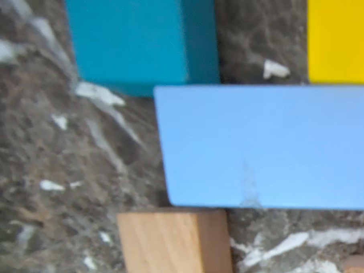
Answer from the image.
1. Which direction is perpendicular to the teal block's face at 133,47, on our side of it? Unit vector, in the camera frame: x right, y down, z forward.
x=-0.62, y=-0.06, z=-0.78
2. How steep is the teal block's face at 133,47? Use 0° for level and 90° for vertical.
0 degrees
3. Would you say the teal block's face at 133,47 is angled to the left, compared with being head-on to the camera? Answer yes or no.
yes
